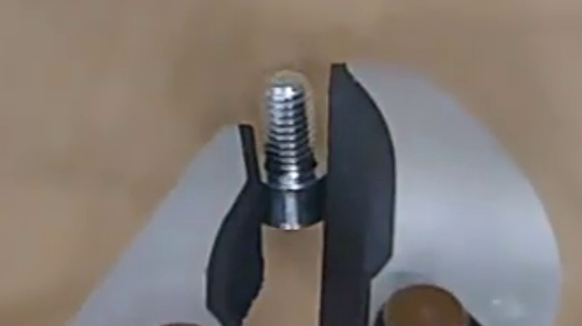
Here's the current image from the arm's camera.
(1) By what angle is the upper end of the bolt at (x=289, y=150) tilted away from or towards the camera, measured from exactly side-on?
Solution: 4° away from the camera
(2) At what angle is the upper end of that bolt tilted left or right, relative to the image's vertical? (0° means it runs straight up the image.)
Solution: 4° left
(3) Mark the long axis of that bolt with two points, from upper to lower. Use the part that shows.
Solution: (x=283, y=70) and (x=295, y=230)
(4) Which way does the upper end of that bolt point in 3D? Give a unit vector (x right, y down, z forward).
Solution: x=-0.07, y=-1.00, z=0.06
